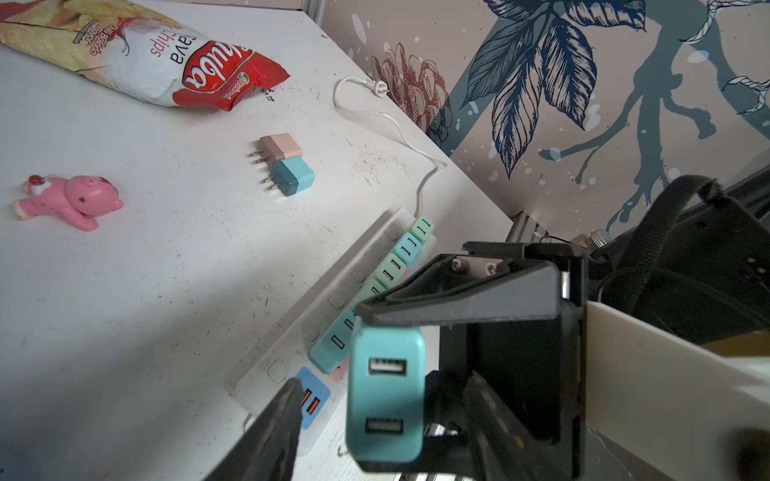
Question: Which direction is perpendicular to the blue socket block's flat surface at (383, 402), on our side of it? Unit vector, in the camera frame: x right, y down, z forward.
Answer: (-0.03, -0.01, -1.00)

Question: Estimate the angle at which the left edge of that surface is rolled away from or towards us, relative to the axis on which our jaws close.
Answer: 3 degrees away.

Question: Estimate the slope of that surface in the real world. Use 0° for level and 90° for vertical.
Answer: 44 degrees.

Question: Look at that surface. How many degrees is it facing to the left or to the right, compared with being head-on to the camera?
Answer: 2 degrees left.

